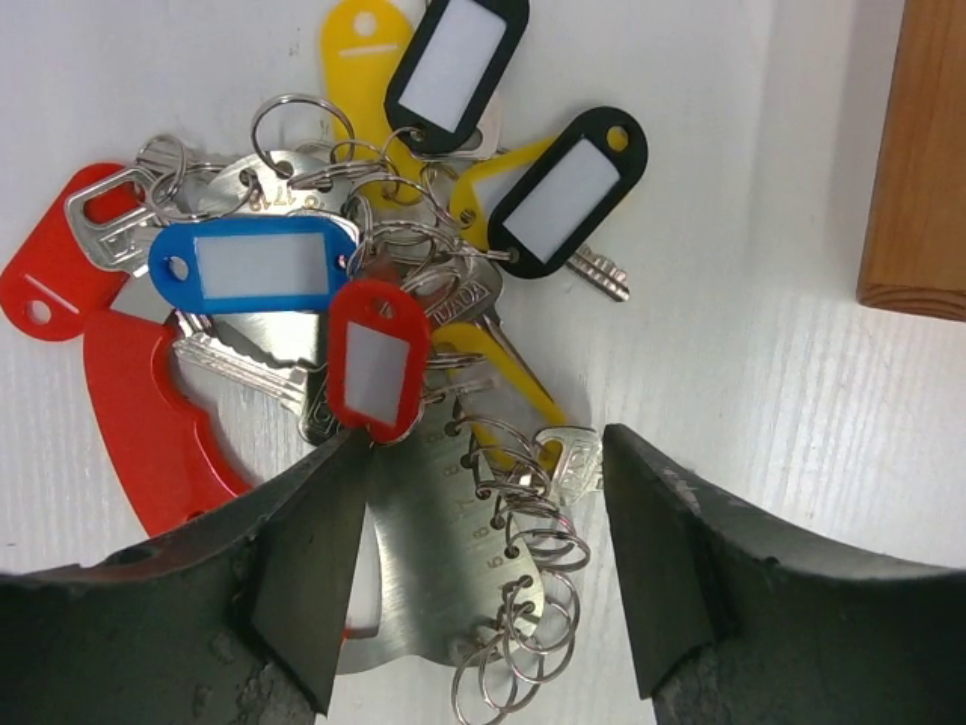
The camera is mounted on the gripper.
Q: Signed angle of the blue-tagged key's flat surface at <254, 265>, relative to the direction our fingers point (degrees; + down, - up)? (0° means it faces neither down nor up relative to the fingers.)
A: -37
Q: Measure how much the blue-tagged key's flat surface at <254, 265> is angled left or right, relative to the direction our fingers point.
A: 5 deg right.
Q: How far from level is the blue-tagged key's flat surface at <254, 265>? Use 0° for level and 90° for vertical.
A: 3 deg.
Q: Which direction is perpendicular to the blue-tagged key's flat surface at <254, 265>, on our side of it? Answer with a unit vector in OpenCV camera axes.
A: (0.06, 0.23, -0.97)
